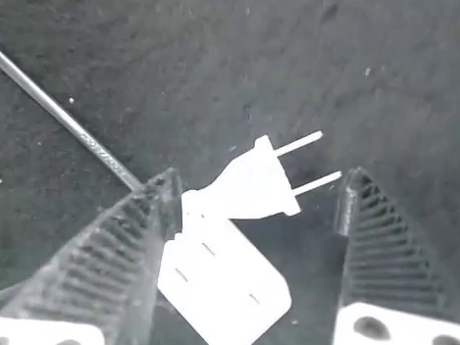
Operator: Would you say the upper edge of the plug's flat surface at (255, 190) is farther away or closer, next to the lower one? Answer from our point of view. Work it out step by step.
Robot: Normal (right, down, forward): x=0.08, y=0.14, z=-0.99
Result: Closer.
